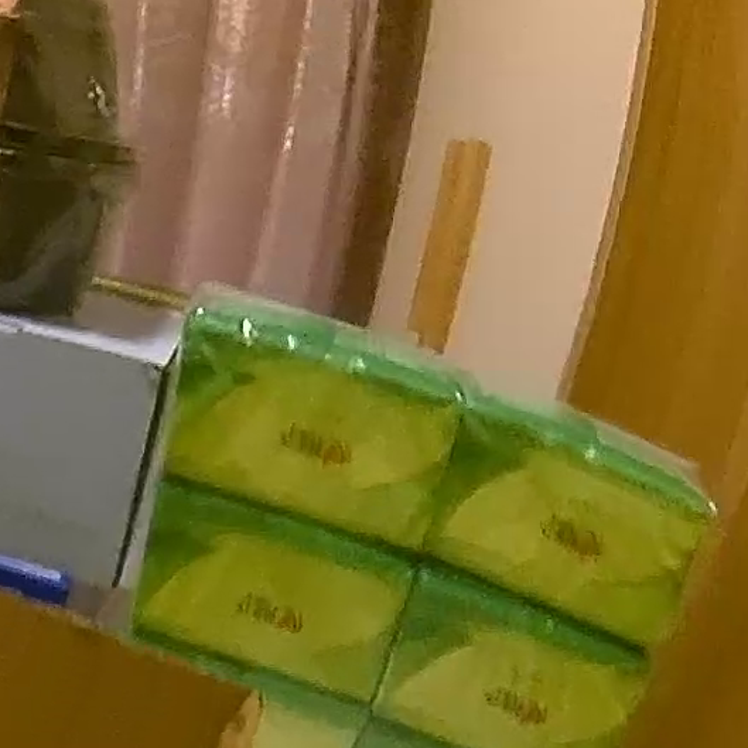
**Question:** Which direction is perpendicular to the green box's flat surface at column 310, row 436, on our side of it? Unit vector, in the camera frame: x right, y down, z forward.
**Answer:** x=0.03, y=0.16, z=-0.99

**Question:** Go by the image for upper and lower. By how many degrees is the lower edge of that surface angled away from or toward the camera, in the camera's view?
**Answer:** 12 deg away

